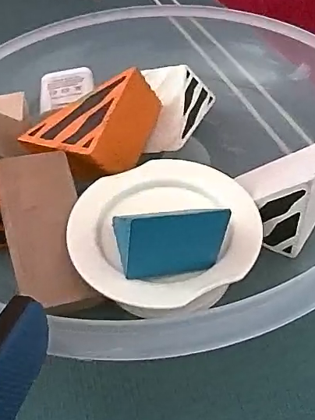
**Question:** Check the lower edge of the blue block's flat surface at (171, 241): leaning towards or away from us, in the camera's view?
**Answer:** Away

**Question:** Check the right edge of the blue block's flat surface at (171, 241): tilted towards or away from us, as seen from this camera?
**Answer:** Away

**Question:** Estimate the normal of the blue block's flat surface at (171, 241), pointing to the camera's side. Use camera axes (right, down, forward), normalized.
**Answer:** (0.11, 0.57, -0.81)

